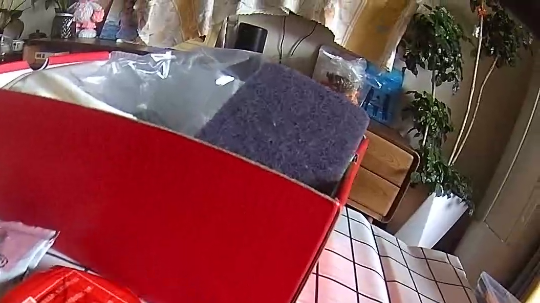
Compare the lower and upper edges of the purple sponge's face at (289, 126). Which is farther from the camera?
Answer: the upper edge
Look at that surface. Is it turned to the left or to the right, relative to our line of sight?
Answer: to the right
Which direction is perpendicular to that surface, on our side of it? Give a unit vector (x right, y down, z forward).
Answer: (0.22, -0.64, -0.74)
